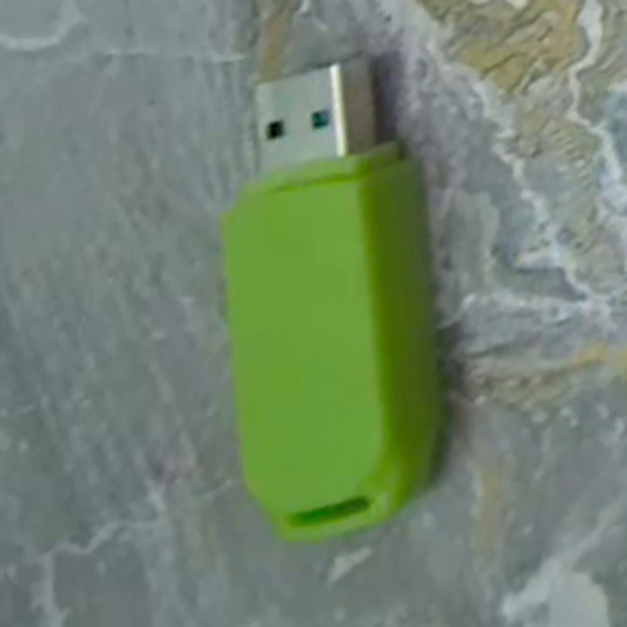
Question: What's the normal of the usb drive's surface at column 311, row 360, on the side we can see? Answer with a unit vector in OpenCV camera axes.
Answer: (-0.68, 0.24, -0.69)

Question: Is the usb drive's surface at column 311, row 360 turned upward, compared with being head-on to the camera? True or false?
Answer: False.

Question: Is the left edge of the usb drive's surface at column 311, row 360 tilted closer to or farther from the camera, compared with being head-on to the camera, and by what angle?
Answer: Farther by 44°.

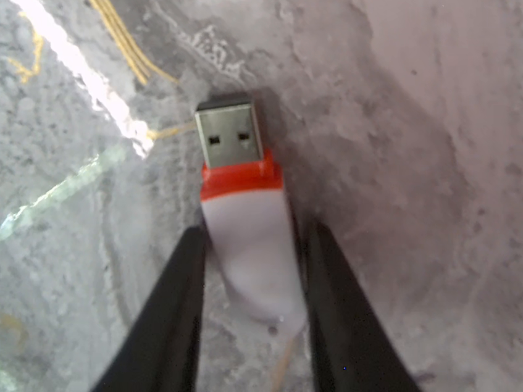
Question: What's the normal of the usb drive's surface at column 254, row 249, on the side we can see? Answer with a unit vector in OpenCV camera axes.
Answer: (0.00, 0.67, -0.74)

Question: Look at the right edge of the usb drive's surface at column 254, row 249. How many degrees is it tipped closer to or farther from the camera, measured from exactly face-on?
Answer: Closer by 1°.

